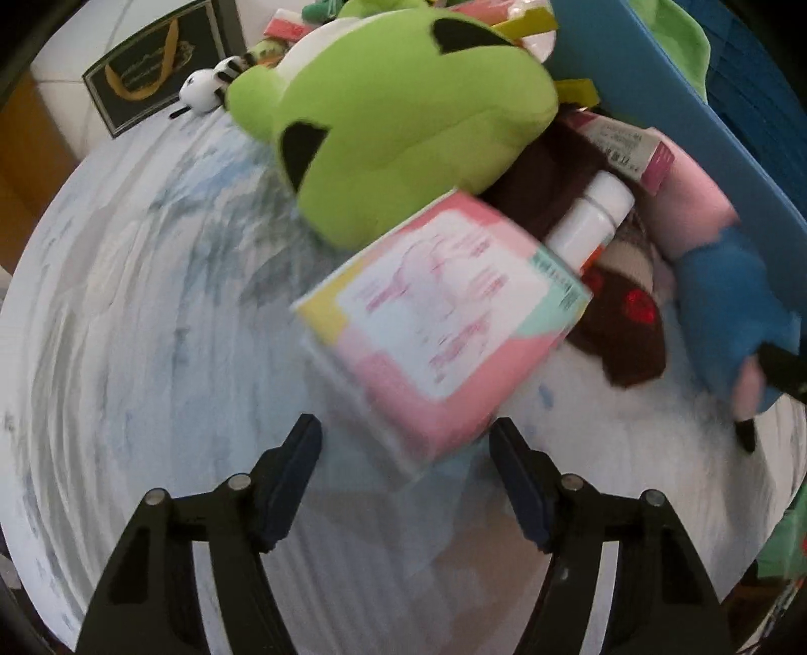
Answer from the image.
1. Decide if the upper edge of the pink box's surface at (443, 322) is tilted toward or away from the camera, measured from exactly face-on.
away
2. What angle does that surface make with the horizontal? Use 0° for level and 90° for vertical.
7°
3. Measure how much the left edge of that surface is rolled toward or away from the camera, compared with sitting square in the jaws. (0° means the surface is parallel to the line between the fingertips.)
3° away
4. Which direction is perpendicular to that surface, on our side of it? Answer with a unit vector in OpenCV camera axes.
[-0.03, -0.30, -0.95]
